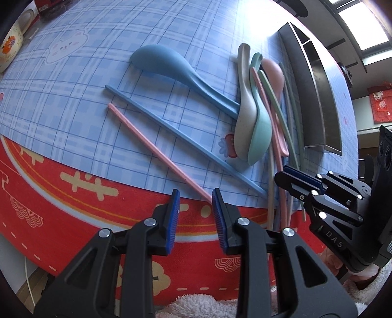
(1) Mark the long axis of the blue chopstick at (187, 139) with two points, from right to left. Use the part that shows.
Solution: (268, 196) and (105, 85)
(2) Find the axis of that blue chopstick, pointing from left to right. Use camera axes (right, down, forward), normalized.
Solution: (0.81, 0.54, 0.22)
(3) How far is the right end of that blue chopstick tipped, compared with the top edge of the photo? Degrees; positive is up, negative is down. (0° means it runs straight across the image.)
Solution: -34
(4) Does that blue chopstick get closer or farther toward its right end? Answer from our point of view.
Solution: Farther
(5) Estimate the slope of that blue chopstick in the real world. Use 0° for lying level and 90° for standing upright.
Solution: 0°
